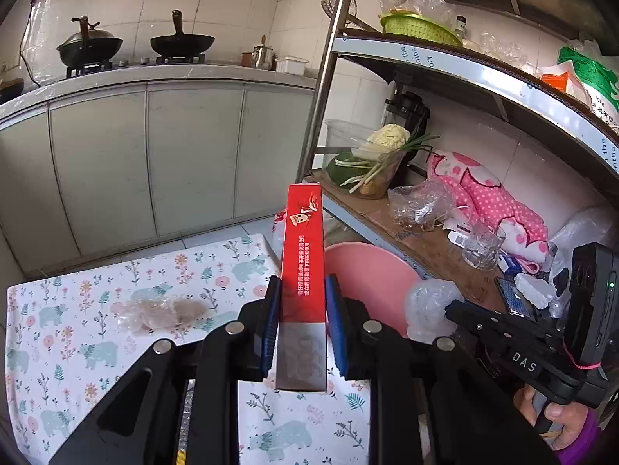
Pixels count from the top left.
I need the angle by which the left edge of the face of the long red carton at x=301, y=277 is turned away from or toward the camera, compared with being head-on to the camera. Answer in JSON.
{"direction": "away", "degrees": 4}
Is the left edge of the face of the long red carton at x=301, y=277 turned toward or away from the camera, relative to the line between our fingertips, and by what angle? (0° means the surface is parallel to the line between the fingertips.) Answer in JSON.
{"direction": "away", "degrees": 3}
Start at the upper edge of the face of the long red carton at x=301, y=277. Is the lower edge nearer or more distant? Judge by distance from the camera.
nearer
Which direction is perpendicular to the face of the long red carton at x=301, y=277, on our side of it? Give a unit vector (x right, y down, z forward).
x=-0.03, y=-0.64, z=-0.77
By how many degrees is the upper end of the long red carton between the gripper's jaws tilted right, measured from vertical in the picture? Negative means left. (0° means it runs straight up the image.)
1
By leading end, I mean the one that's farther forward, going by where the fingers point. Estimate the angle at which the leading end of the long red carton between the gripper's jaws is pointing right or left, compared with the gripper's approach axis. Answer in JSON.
{"direction": "right", "degrees": 1}
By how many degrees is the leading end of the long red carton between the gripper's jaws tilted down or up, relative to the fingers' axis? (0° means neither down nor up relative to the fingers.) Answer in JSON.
{"direction": "up", "degrees": 33}
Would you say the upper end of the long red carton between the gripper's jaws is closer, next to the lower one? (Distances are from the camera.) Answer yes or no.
no
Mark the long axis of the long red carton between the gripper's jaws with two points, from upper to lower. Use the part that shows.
x=303, y=183 and x=301, y=391
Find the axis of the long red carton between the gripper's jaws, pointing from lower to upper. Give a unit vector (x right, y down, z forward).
x=-0.01, y=-0.77, z=0.64
